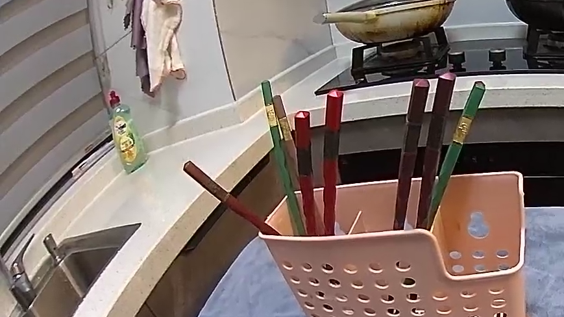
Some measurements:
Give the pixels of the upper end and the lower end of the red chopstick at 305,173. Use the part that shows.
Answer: 301,111 and 312,235
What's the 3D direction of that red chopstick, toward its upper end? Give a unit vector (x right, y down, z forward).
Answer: (-0.13, -0.82, -0.56)
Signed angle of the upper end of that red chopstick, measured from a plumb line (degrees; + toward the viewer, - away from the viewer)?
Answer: 16
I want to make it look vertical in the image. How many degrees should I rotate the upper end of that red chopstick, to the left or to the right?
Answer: turn it 5 deg to the right
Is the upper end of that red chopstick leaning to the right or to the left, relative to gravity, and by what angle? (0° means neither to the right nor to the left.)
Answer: 11 deg to the right
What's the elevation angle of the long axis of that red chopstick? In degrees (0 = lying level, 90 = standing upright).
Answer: 71 deg
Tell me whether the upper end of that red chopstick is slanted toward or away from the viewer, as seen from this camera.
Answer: toward the viewer
